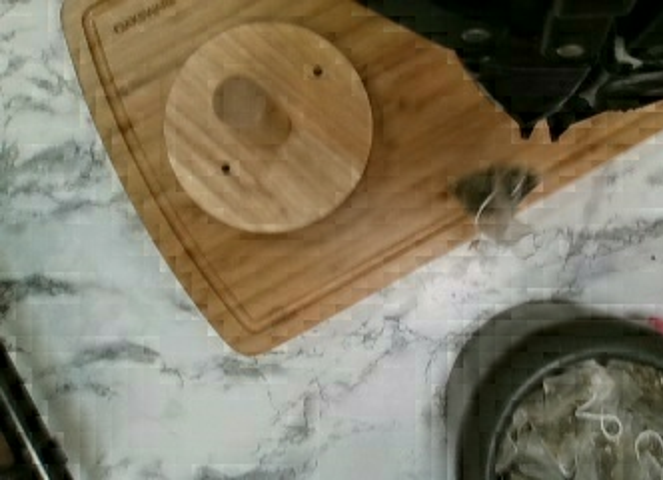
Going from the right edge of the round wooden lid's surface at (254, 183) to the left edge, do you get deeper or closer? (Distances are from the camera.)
Deeper.
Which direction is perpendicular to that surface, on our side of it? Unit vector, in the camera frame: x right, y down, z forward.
[-0.15, -0.04, -0.99]
